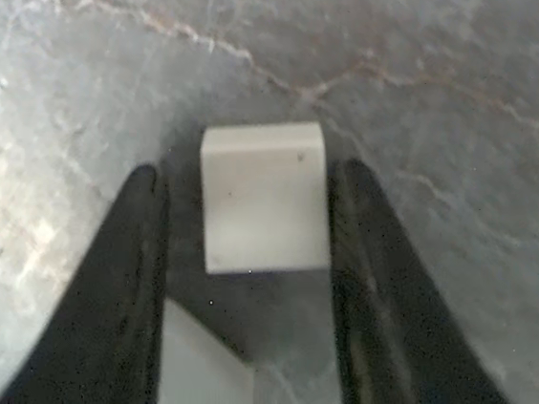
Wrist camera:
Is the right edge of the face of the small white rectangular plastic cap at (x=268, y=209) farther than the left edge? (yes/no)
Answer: No
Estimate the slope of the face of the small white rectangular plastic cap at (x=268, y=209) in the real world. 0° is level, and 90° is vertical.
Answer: 7°
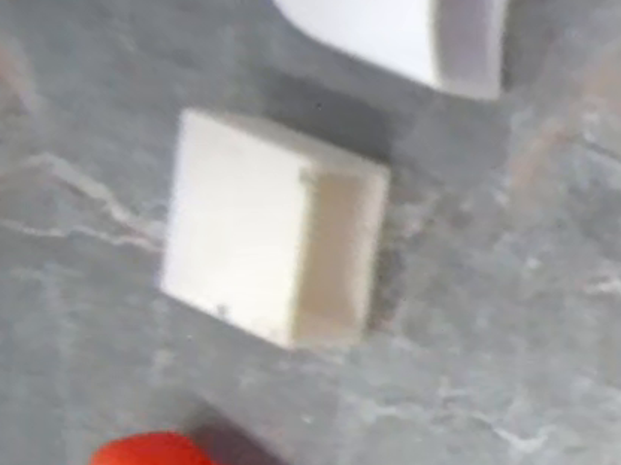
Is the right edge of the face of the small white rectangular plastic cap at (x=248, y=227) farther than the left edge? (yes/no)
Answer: No
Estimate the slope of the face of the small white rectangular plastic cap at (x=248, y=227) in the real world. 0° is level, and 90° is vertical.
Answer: 3°
